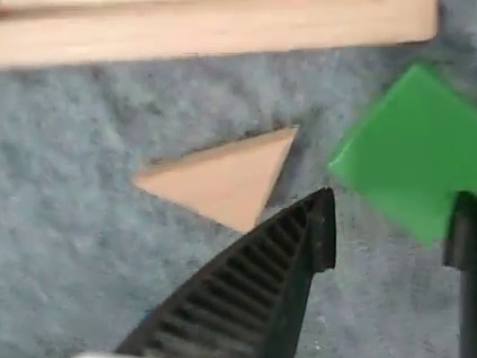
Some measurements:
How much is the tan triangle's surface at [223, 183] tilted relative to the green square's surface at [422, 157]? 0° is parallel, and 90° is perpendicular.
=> 4°
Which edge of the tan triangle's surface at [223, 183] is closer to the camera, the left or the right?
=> the right edge
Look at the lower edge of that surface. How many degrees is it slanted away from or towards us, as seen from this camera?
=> away from us by 35°
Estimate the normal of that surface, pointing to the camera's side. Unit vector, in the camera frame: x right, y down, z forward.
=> [-0.35, 0.52, -0.78]
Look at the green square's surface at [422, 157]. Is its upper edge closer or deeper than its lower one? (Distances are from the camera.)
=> closer
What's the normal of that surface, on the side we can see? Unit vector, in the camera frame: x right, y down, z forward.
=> [-0.30, 0.50, -0.81]
